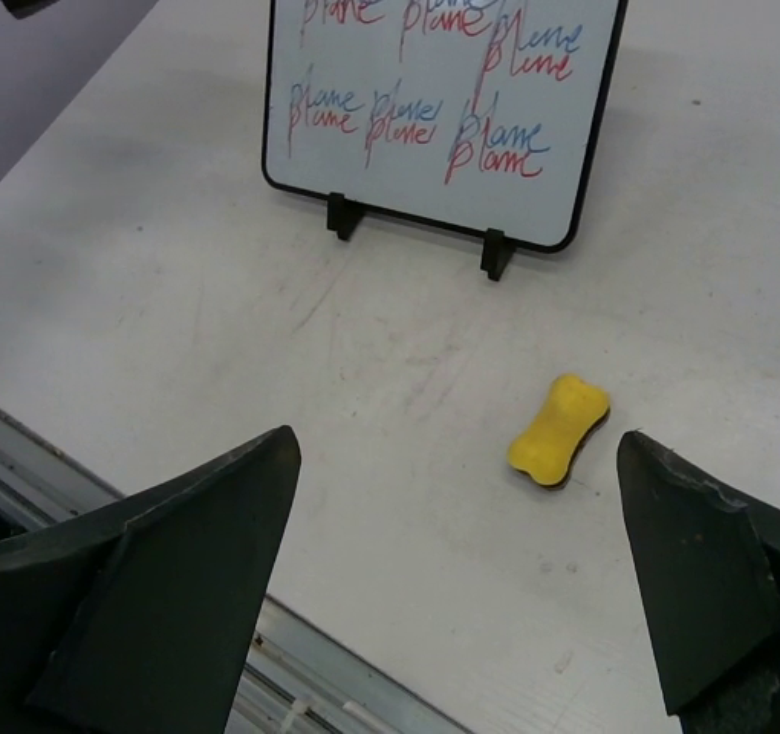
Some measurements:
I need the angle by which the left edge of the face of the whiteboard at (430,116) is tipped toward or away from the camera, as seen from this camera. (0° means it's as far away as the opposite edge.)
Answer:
Away by 32 deg.
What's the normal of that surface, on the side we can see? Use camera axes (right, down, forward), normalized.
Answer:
[-0.58, 0.22, -0.79]
